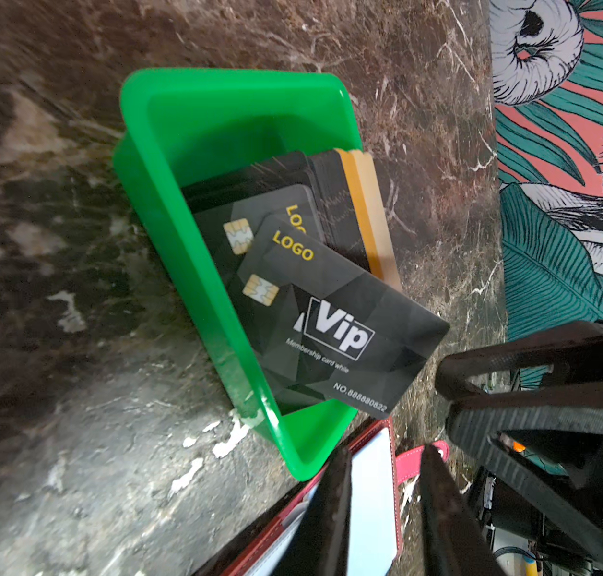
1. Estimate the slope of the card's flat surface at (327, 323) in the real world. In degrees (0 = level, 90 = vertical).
50 degrees
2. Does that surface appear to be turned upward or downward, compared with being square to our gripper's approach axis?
Up
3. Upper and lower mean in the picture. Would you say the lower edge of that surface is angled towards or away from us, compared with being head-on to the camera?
Away
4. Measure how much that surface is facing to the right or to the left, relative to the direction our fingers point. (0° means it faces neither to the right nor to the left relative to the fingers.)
Right by 9 degrees
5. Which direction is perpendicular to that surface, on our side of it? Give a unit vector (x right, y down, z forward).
x=-0.06, y=0.31, z=-0.95
